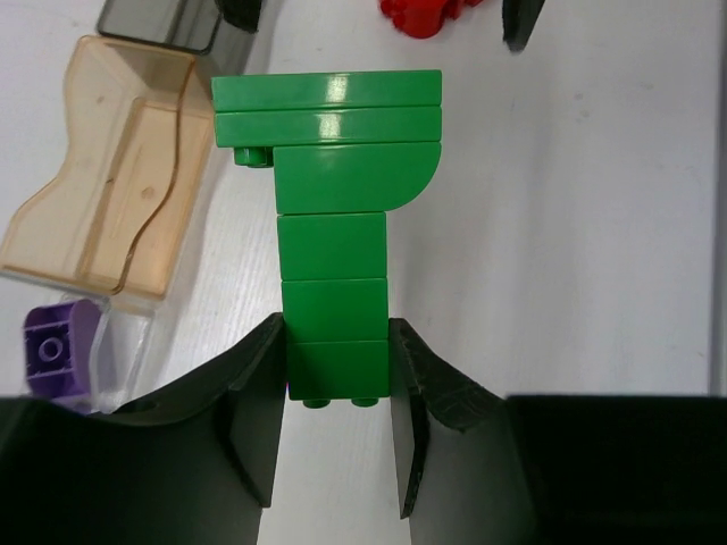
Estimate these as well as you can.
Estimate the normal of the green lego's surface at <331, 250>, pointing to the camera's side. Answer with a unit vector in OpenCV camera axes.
x=0.03, y=0.18, z=-0.98
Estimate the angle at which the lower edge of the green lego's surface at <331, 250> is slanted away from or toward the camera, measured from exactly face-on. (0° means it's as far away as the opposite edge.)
8 degrees away from the camera
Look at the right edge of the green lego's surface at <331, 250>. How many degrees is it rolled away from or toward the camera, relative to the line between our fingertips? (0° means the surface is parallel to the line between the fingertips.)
1 degree away from the camera
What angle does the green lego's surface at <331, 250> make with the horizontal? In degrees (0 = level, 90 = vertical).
21 degrees
